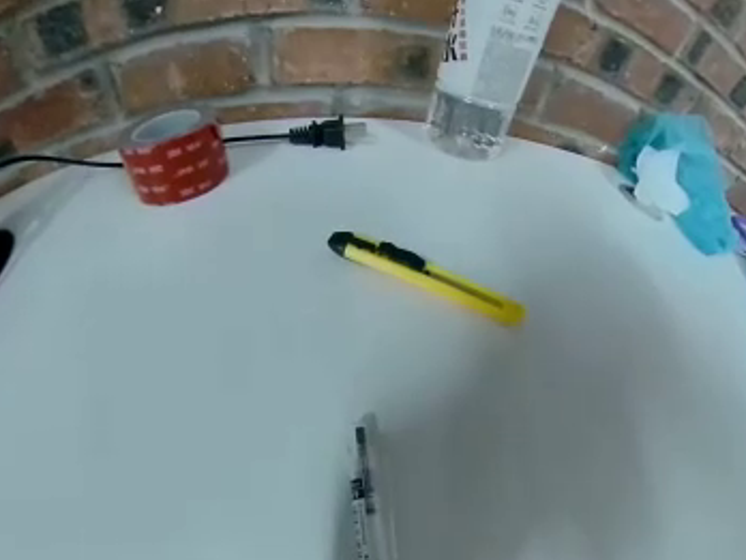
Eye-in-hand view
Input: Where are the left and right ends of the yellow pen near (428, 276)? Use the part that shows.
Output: (329, 237) and (521, 320)
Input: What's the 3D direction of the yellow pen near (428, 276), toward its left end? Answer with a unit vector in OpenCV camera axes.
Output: (-0.92, -0.36, 0.14)
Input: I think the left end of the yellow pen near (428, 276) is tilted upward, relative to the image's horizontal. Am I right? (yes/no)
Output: Yes
